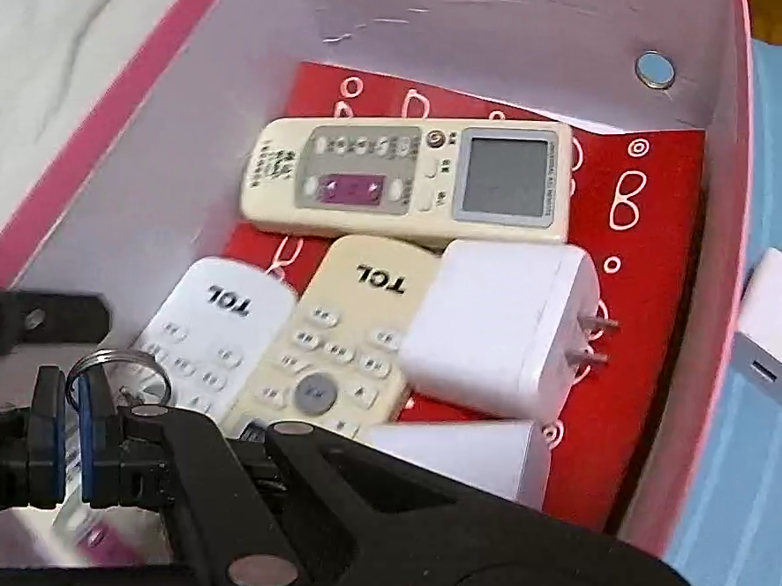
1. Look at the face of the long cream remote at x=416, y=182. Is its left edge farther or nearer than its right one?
farther
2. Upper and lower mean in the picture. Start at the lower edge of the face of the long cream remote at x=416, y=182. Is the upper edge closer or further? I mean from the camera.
further
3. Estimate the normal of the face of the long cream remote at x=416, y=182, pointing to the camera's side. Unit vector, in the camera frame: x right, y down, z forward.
(-0.22, -0.35, -0.91)
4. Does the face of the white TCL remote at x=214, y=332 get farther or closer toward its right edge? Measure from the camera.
closer
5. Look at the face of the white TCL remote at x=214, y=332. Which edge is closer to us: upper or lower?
lower
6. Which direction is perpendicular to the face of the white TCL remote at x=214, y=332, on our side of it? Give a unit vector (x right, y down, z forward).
(-0.13, -0.53, -0.84)
